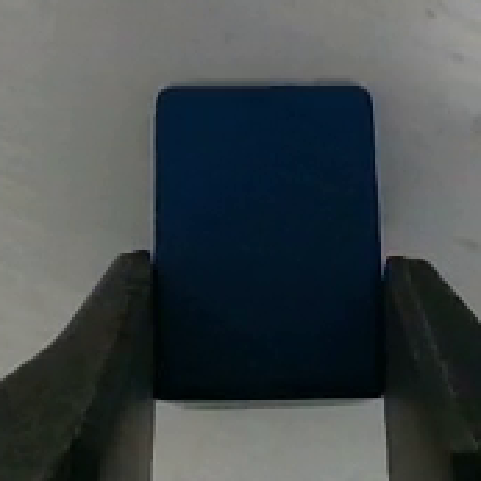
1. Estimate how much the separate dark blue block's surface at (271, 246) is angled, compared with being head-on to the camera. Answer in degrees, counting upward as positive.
1
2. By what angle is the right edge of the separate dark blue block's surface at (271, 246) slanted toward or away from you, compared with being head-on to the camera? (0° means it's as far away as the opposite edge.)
toward by 1°
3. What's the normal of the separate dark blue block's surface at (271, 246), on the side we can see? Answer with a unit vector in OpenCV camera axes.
(-0.05, -0.02, -1.00)
